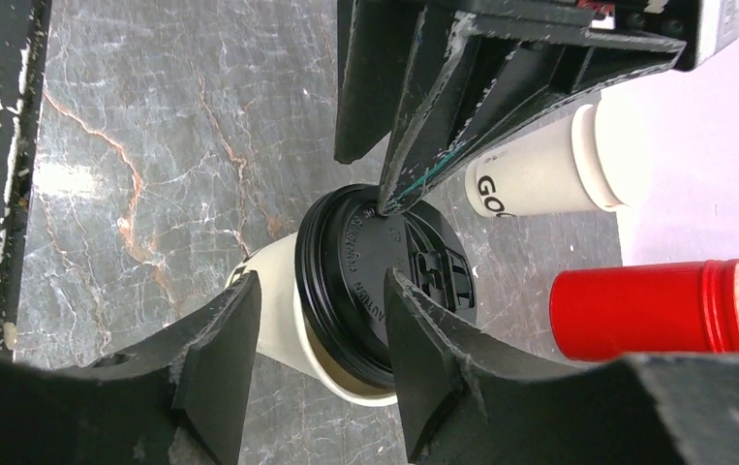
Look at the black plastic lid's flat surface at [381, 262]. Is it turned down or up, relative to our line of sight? up
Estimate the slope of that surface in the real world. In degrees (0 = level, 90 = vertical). 12°
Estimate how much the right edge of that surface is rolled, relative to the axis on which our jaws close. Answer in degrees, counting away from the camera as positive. 33
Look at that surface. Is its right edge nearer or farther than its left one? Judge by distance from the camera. farther
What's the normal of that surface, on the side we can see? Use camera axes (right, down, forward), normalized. [0.62, -0.34, -0.71]
